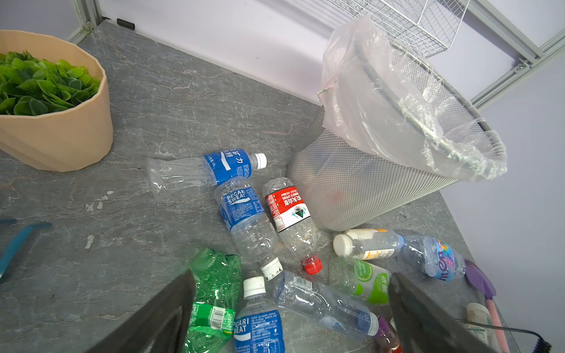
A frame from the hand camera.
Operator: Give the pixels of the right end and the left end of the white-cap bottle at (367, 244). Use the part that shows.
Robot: (404, 242) and (333, 246)
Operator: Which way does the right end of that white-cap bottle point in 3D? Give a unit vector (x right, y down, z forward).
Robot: x=0.94, y=0.07, z=0.33
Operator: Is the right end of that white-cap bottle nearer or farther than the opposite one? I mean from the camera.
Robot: farther
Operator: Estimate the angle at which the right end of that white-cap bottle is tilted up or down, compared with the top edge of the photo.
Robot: 3 deg up
